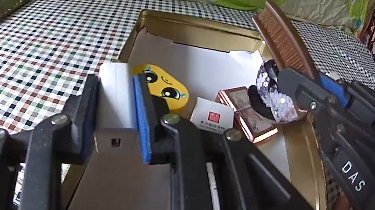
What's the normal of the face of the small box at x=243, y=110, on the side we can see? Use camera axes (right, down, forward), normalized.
x=0.17, y=-0.67, z=-0.72
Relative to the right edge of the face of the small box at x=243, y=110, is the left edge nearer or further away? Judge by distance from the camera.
nearer
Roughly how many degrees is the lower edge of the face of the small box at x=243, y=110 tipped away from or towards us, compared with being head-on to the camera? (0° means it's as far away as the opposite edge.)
44° towards us
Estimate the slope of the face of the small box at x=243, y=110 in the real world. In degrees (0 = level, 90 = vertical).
6°
